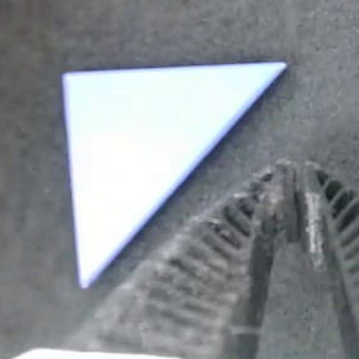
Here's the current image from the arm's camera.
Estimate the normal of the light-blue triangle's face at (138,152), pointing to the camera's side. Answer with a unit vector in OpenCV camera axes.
x=-0.23, y=0.12, z=-0.97
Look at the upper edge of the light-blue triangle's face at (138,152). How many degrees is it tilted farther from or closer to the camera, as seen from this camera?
4 deg closer
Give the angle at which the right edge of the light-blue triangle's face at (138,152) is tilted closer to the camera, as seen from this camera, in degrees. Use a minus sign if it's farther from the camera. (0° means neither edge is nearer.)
17
